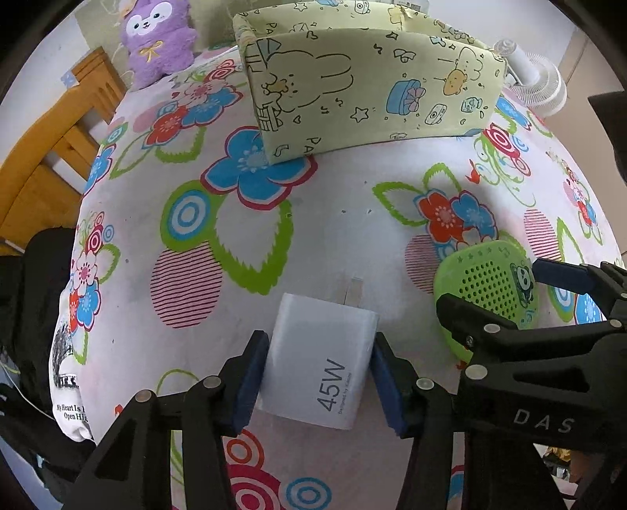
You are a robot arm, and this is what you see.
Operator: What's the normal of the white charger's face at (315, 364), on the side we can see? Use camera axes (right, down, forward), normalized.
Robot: x=-0.05, y=-0.41, z=-0.91
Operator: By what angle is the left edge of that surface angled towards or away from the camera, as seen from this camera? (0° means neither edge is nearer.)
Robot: Away by 3°.
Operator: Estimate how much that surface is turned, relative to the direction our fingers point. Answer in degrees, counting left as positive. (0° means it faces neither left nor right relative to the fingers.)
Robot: 4
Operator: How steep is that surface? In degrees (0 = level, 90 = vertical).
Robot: 3°.
